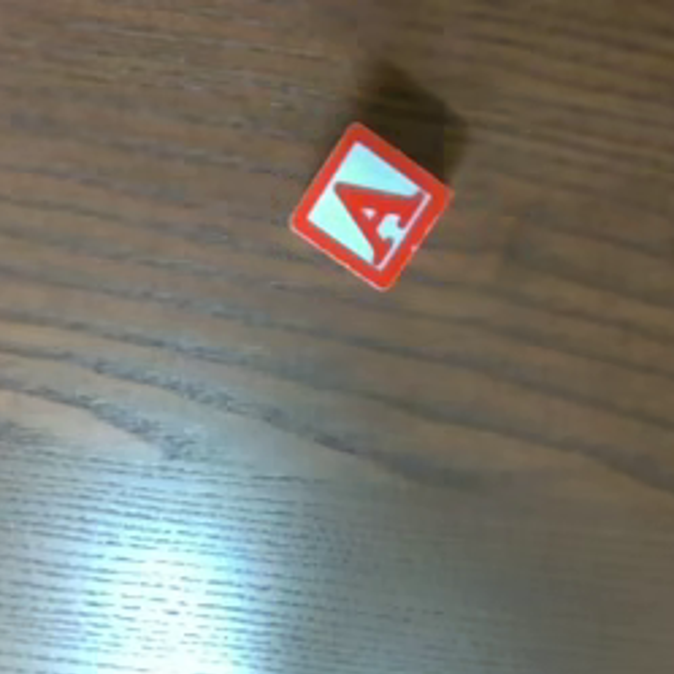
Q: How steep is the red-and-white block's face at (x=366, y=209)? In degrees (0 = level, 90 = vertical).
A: 2 deg.
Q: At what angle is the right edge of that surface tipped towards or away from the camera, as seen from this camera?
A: Towards by 1 deg.
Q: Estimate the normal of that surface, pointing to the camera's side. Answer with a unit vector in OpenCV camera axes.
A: x=-0.05, y=0.16, z=-0.99
